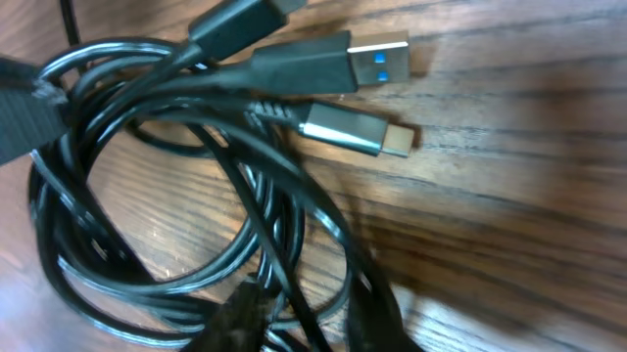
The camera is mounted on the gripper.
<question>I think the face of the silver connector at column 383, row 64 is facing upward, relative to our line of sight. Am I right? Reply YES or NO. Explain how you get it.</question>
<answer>Normal (right, down, forward): x=-0.03, y=0.88, z=-0.48
Result: NO</answer>
